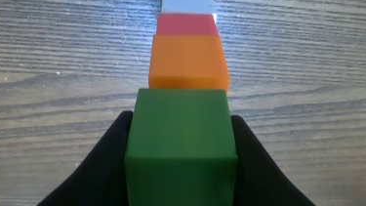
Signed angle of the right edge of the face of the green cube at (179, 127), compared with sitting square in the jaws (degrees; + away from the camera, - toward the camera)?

4

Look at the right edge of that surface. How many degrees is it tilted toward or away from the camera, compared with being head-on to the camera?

away from the camera by 2 degrees

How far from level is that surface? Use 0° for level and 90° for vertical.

88 degrees

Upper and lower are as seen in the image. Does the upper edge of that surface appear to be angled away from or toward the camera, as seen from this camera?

away from the camera

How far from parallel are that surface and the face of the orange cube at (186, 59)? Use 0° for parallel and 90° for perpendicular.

1 degree

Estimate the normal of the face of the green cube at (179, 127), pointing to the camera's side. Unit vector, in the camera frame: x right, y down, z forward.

[0.03, -0.72, -0.69]

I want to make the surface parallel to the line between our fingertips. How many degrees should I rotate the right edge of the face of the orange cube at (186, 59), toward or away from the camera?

turn it toward the camera by 3 degrees

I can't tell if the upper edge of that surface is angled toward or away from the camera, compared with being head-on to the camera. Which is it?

away from the camera

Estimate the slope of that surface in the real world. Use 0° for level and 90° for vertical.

86 degrees

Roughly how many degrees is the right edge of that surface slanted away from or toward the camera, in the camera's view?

away from the camera by 2 degrees

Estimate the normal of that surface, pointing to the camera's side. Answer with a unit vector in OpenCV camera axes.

[0.02, -0.71, -0.71]

